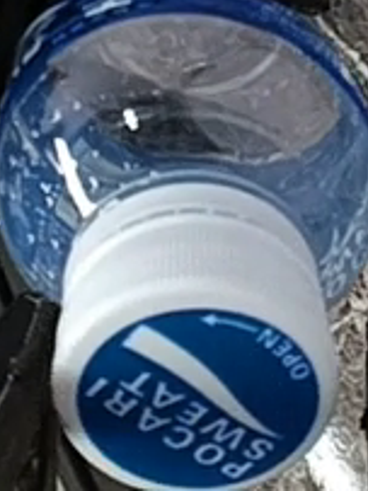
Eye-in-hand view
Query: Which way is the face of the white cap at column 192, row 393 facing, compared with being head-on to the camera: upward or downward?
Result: Down.
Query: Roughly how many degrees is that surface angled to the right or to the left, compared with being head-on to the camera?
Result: 2 deg right.
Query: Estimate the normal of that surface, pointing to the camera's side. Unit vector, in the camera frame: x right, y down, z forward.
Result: x=0.01, y=0.47, z=-0.88
